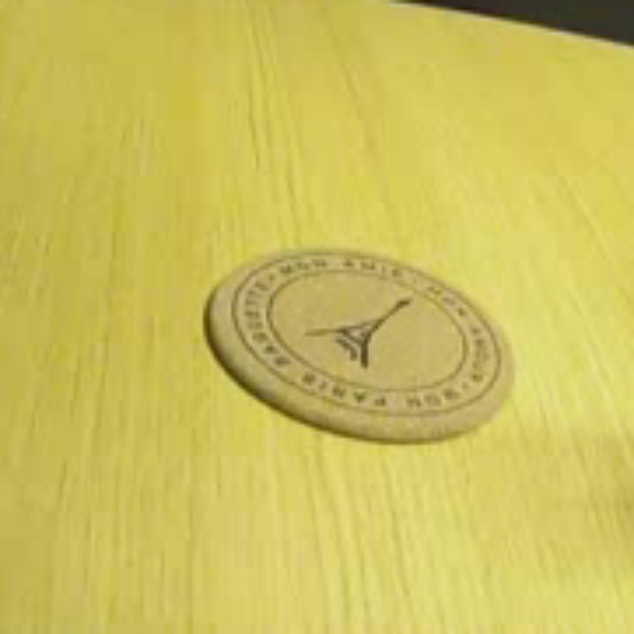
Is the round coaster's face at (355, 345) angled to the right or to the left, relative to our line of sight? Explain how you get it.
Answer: Normal (right, down, forward): [0.20, -0.78, -0.59]
Result: Right
